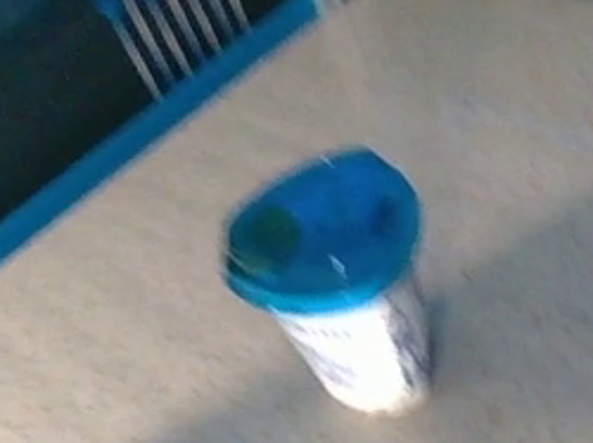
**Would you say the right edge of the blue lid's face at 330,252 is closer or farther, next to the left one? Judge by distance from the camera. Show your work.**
Normal (right, down, forward): x=-0.36, y=-0.75, z=-0.56
Result: Closer

